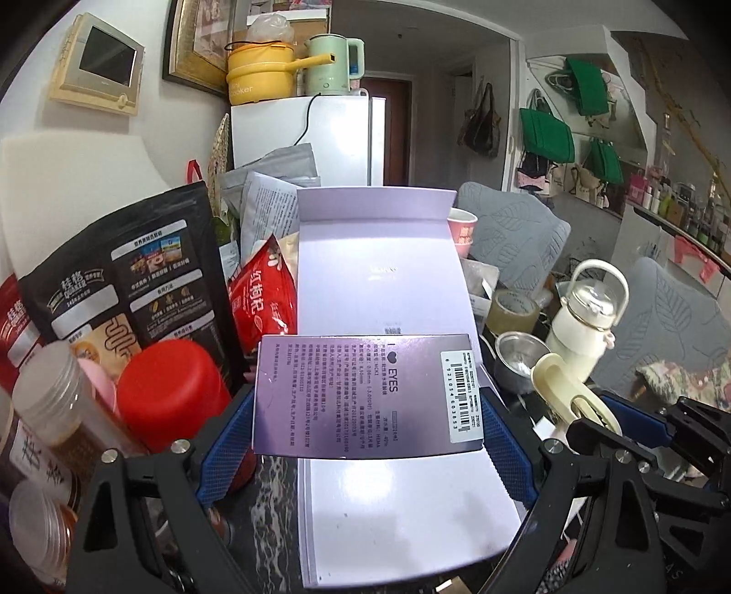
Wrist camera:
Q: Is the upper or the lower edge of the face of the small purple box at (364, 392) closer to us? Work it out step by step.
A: Normal (right, down, forward): (0.01, -0.49, -0.87)
Result: the lower edge
